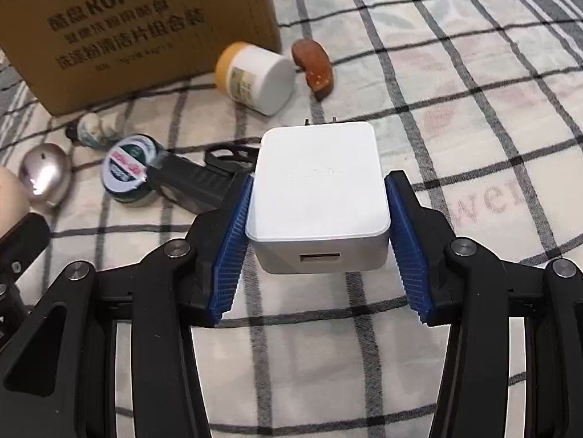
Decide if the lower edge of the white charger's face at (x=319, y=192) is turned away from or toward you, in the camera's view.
toward
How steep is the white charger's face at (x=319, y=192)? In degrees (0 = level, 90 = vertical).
9°
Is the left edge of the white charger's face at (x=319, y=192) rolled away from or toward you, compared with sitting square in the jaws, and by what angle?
away by 5°
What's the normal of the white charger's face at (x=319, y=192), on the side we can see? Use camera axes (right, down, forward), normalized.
(-0.14, -0.50, -0.86)
